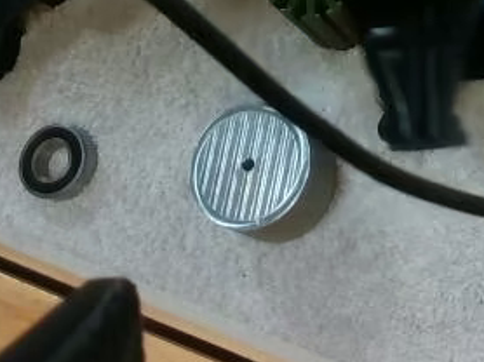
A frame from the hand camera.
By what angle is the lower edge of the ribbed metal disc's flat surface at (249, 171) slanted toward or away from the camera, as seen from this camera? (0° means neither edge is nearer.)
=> 12 degrees toward
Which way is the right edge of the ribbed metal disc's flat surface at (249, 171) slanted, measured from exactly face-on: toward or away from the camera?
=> toward
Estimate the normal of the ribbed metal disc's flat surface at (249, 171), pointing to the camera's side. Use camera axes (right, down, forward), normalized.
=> [-0.40, -0.19, -0.90]
